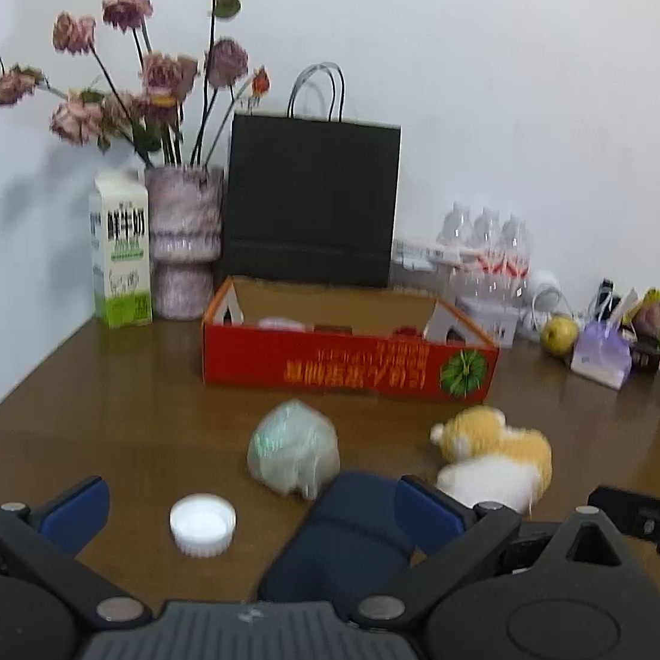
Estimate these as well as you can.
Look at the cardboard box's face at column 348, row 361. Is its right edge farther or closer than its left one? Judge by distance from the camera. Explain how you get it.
Normal (right, down, forward): (0.09, 0.35, -0.93)
Result: farther
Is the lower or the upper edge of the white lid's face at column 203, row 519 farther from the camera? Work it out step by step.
Normal (right, down, forward): (0.14, -0.92, -0.36)
Result: upper
